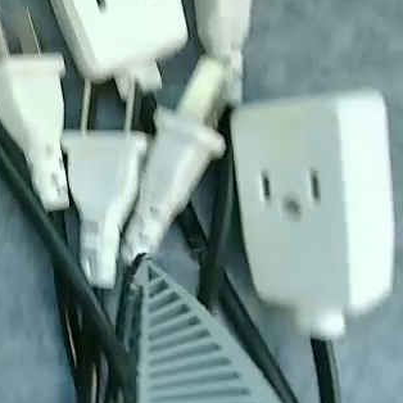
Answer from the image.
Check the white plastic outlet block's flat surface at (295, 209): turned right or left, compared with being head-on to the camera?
Left.
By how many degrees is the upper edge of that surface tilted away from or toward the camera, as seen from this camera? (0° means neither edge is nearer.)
Toward the camera by 13°.
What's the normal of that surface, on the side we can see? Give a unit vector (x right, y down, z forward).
x=-0.55, y=0.19, z=-0.82
